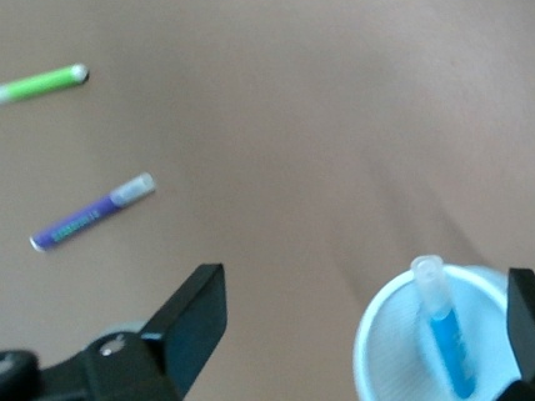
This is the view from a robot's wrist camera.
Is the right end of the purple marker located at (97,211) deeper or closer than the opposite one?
Closer.
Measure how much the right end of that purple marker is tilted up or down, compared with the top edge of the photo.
Up by 29°.
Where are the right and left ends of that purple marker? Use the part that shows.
(153,179) and (33,247)
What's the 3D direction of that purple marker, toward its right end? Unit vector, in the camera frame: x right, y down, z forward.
(0.80, -0.42, -0.43)
